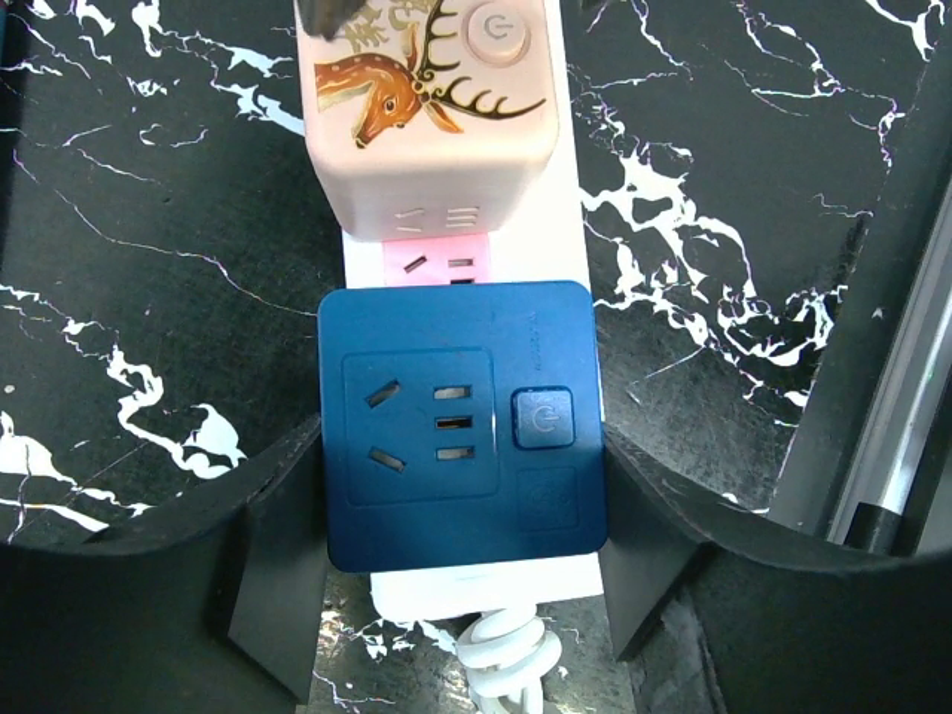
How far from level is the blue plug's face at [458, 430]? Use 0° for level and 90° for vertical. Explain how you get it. Normal (right, down, forward): (0.07, -0.06, -1.00)
Up: (0.12, -0.08, -0.99)
Result: 3 deg
